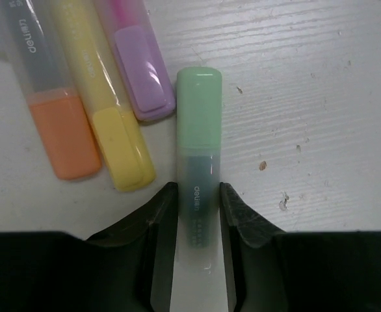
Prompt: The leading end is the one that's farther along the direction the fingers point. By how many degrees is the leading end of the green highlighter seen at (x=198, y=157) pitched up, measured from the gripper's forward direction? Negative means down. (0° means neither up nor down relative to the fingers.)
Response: 48

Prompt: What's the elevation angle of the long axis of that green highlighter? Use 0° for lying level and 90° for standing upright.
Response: 0°.

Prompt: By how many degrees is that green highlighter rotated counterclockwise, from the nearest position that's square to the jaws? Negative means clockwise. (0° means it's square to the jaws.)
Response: -1

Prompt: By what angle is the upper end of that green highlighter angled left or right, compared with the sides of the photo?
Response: 0°.

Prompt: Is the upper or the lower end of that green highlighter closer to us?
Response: Upper.

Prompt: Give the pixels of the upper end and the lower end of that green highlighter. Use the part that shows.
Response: (x=198, y=67) and (x=198, y=248)

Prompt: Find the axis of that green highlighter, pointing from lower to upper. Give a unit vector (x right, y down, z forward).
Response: x=0.00, y=-0.99, z=-0.14

